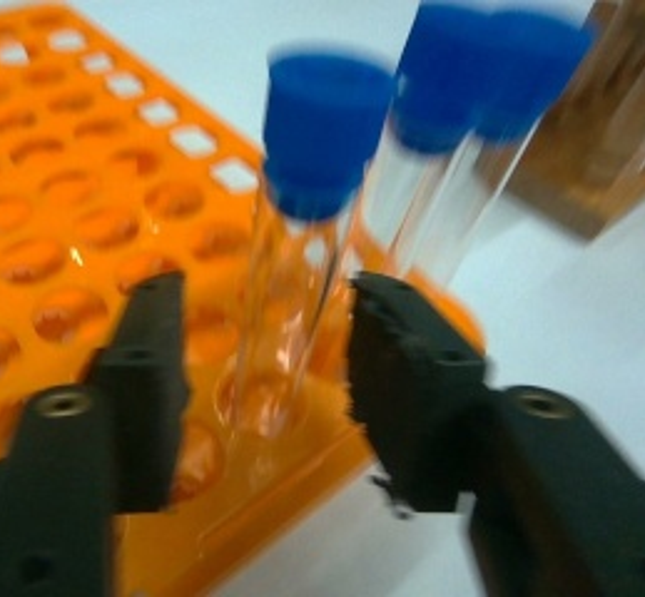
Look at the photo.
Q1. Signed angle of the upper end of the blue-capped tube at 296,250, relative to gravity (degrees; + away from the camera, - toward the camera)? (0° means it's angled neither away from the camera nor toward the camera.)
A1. -1

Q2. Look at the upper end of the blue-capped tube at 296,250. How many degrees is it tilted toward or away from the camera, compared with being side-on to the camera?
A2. 51° toward.

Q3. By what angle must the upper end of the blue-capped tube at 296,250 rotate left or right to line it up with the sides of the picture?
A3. Turn it 13° left.

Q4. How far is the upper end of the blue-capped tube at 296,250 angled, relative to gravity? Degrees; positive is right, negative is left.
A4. 1

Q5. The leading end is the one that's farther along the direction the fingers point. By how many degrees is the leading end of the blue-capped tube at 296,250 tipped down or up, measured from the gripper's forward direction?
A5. 57° down.

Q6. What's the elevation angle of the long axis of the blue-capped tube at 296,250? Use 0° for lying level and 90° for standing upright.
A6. 89°.

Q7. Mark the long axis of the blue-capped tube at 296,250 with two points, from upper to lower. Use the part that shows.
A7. 341,51 and 253,433

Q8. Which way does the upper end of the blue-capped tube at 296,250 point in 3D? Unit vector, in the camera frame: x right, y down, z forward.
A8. x=0.20, y=-0.64, z=-0.74

